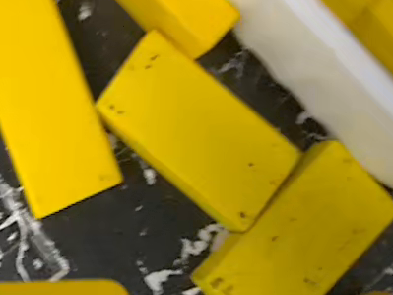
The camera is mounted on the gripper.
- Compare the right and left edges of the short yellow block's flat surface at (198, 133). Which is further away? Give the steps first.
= Normal (right, down, forward): x=0.26, y=-0.03, z=-0.97
Result: right
